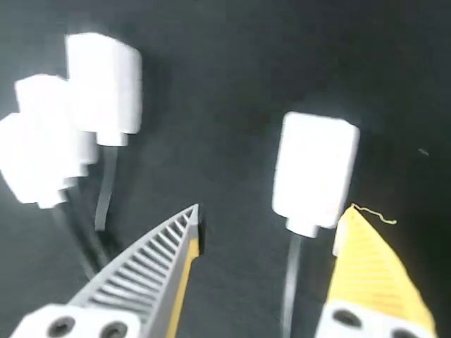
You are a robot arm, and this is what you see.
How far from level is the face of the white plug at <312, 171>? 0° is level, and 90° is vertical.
7°.
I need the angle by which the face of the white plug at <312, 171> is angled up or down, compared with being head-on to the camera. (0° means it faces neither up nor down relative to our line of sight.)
Down by 2°.
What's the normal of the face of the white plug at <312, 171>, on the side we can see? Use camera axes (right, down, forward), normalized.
x=-0.31, y=0.03, z=-0.95
